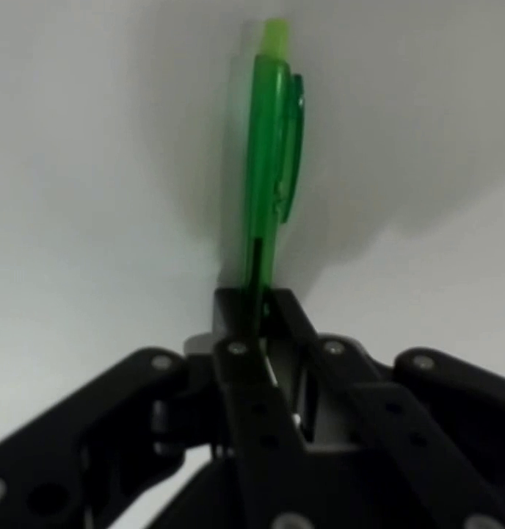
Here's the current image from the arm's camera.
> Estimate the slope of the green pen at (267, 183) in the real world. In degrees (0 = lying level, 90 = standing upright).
2°.
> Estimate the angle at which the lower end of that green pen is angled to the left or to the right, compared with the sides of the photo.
6° left.
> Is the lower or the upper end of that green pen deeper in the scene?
Lower.
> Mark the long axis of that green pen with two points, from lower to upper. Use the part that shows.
(251, 332) and (285, 19)
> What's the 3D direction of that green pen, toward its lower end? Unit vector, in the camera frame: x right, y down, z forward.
[-0.09, 0.91, 0.40]
